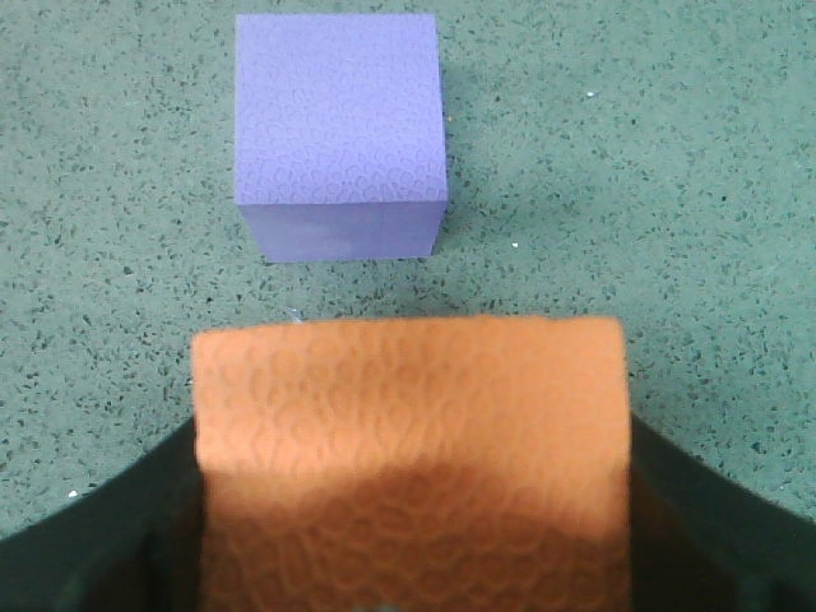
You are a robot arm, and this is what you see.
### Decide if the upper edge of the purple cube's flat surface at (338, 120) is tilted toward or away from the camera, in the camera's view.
away

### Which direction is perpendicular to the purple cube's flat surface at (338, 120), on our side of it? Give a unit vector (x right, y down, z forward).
x=0.05, y=-0.20, z=-0.98

